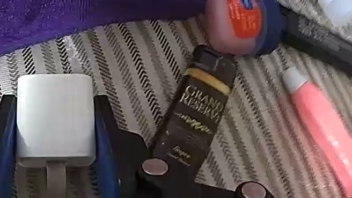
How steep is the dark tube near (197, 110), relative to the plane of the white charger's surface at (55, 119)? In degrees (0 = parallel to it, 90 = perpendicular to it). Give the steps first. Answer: Ends: upper (219, 50); lower (171, 168)
Axis, lower to upper (right, down, forward): [0.36, -0.78, 0.51]
Other normal: [0.39, -0.30, -0.87]
Result: 4 degrees
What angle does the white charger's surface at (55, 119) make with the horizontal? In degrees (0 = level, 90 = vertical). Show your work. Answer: Normal (right, down, forward): [0.39, -0.30, -0.87]
Up: [0.30, -0.40, -0.87]
Result: 8 degrees
